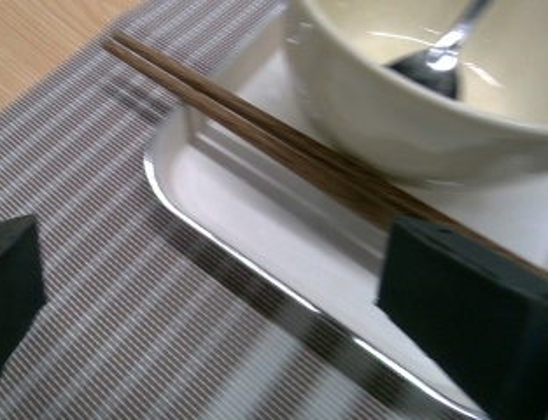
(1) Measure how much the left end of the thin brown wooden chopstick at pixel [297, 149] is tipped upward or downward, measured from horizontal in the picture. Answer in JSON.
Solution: {"direction": "up", "degrees": 29}
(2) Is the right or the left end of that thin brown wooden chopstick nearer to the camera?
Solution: the right end
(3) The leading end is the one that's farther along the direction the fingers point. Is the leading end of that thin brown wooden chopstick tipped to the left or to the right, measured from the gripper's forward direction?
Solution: left
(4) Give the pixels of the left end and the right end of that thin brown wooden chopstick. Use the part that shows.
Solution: [105, 41] and [538, 285]
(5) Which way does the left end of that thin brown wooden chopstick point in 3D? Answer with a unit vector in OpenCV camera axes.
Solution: [-0.83, -0.54, 0.10]
